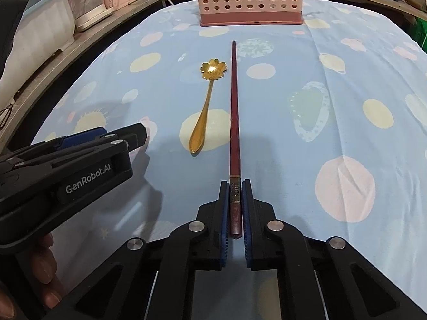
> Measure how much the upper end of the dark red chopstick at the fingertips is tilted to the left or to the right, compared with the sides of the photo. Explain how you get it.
Ends: upper x=234, y=41; lower x=236, y=238
Result: Left by 1°.
